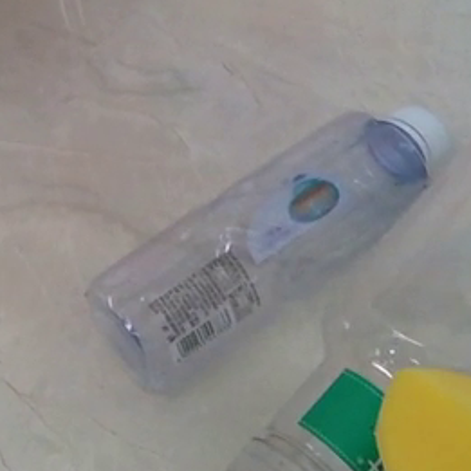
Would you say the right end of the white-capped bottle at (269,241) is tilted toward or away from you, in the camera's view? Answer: Away.
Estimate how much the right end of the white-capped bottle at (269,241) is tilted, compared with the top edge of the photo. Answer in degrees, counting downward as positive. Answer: -37
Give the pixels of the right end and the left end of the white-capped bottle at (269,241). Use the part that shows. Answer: (434,117) and (119,353)
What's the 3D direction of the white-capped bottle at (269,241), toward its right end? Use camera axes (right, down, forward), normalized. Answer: x=0.69, y=-0.53, z=0.50
